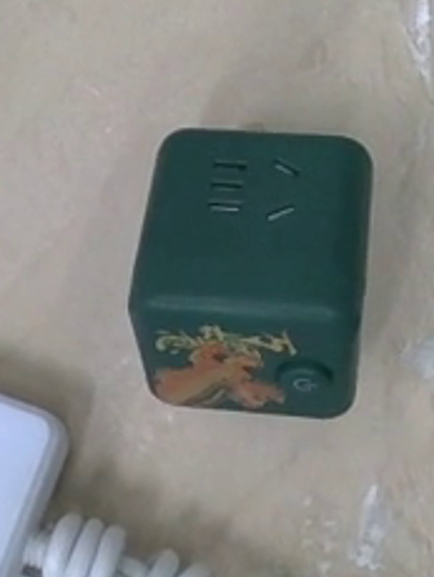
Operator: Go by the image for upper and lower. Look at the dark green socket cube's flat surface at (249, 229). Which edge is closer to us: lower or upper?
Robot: the lower edge
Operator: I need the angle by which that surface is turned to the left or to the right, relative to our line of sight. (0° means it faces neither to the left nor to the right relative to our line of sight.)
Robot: 4 degrees to the left
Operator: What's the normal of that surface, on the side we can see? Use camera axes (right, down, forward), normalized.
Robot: x=-0.08, y=-0.52, z=-0.85
